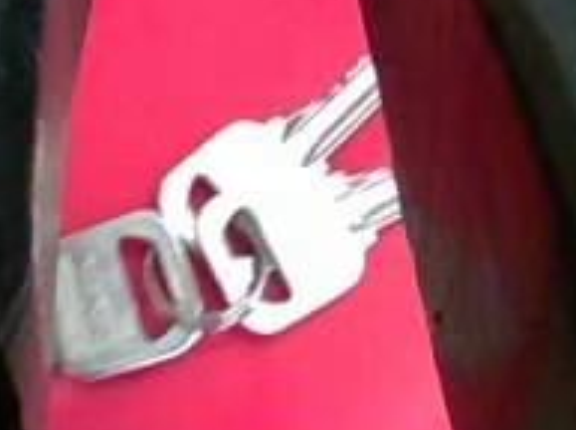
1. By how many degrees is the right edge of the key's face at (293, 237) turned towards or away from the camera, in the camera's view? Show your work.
Normal (right, down, forward): (0.11, -0.38, -0.92)
Result: away by 7 deg
